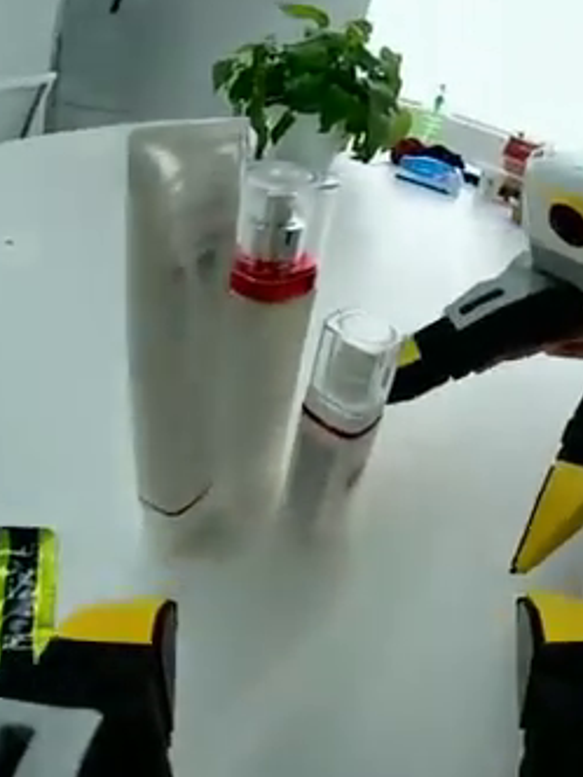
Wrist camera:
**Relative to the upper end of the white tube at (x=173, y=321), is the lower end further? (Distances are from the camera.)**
Yes

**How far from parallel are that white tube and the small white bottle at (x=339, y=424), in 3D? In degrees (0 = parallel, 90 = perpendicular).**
5 degrees

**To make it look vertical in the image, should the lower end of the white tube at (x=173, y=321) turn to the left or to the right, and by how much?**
Turn it 2 degrees right

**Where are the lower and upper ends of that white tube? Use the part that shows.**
(x=178, y=527) and (x=189, y=116)

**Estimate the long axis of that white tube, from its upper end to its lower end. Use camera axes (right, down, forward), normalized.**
[-0.14, 0.80, 0.58]

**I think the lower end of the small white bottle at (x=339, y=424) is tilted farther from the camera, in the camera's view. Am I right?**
Yes

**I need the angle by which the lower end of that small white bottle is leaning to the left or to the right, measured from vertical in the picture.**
13 degrees left

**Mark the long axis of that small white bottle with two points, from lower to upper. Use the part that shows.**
(x=314, y=536) and (x=364, y=311)

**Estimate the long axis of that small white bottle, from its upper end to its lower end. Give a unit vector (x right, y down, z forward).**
[-0.14, 0.85, 0.50]

